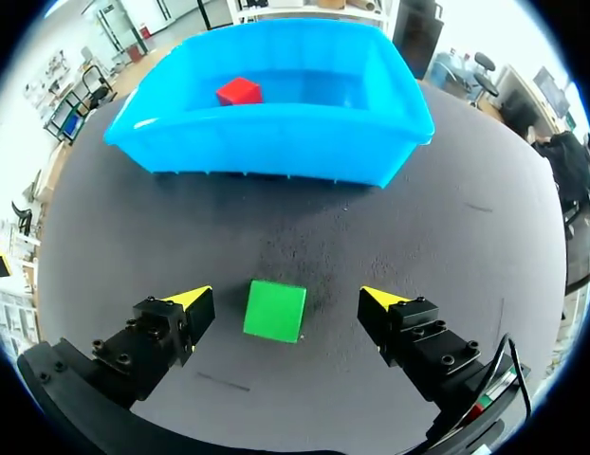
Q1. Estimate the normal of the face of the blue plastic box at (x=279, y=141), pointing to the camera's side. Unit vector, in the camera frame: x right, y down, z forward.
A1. x=-0.12, y=0.97, z=-0.20

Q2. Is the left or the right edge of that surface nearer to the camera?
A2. Right

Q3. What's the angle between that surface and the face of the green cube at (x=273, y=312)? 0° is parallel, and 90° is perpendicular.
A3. 86 deg

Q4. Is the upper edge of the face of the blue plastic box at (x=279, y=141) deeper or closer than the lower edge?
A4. Closer

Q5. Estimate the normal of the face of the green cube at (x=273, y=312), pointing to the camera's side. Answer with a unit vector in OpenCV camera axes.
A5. x=0.01, y=-0.27, z=-0.96

